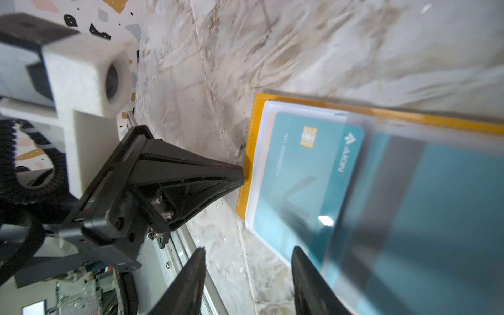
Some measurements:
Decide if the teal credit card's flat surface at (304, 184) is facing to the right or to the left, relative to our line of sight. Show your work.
Normal (right, down, forward): (-0.69, 0.05, -0.72)
Result: to the left
